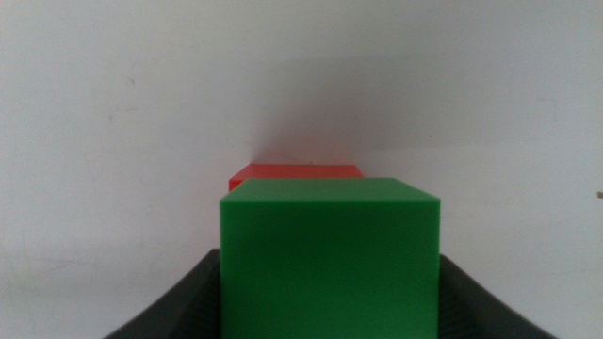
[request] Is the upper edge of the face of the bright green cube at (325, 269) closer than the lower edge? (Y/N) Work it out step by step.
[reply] Normal (right, down, forward): [0.02, 0.08, -1.00]
Result: Y
